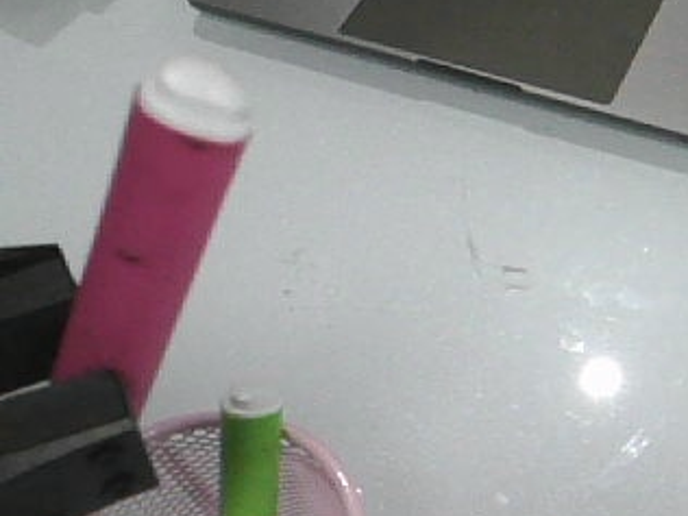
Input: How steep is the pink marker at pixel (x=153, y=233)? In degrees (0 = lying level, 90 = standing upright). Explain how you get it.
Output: Ends: lower (x=88, y=402); upper (x=216, y=67)
Axis, upper to lower (right, down, forward): (-0.36, 0.69, 0.62)
Up: (-0.24, -0.58, -0.78)
Result: 53 degrees
